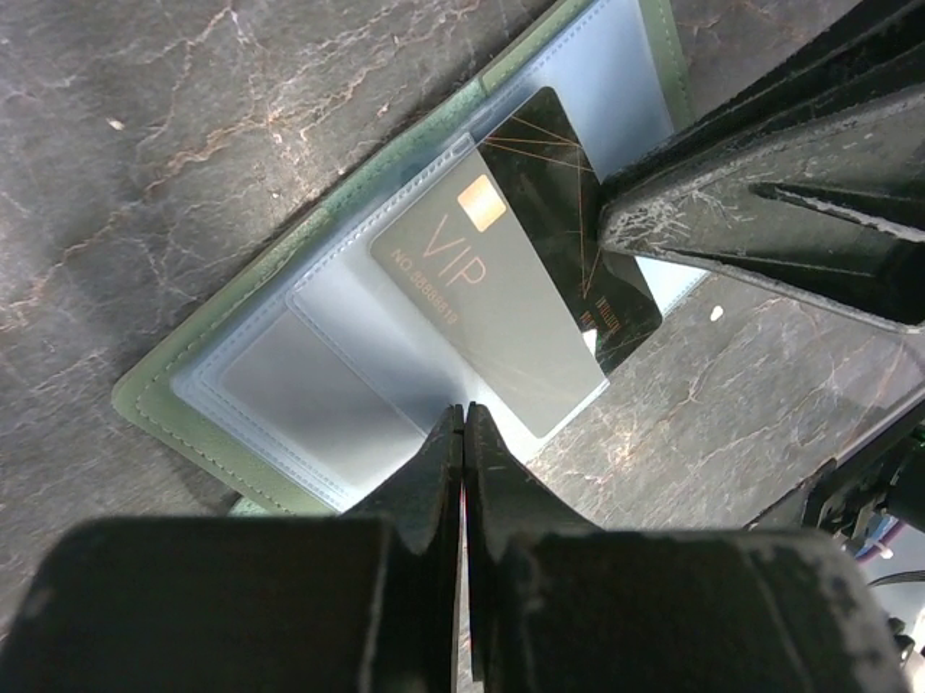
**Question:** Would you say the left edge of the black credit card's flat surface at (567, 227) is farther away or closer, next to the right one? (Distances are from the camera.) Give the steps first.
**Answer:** Normal (right, down, forward): (0.50, 0.30, -0.81)
Result: closer

